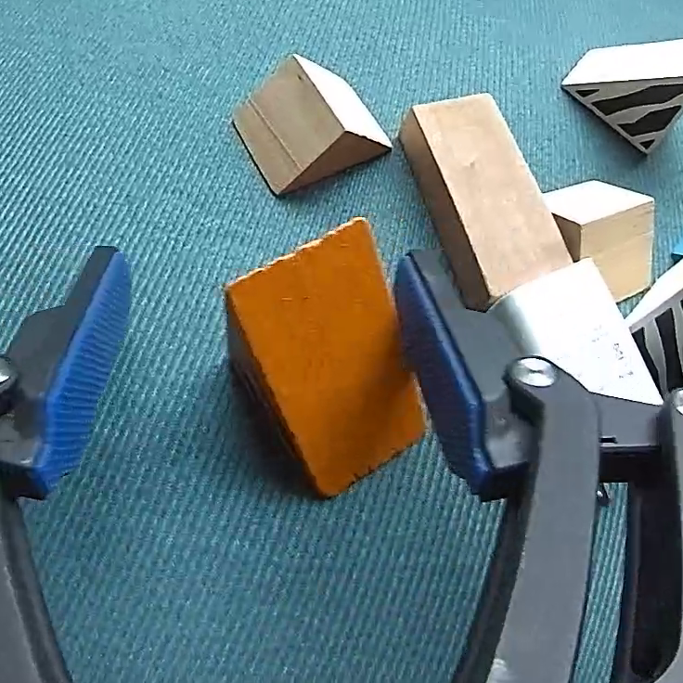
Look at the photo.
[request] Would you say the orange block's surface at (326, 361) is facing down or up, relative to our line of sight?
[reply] down
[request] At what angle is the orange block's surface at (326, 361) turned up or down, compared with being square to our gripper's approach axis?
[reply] 21 deg up
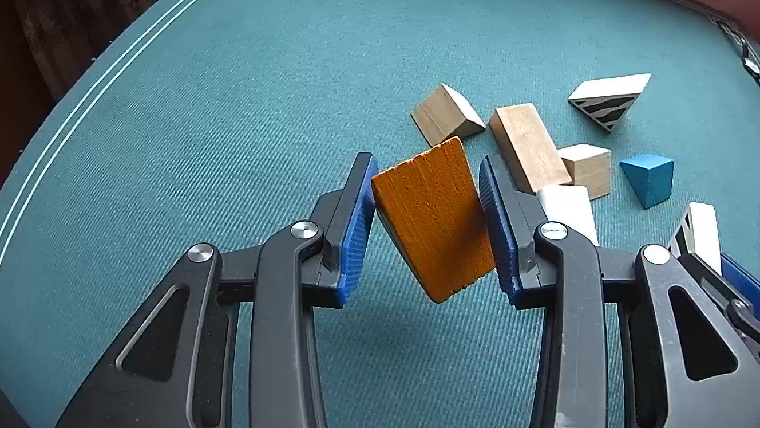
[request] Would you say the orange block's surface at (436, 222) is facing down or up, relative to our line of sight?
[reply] down
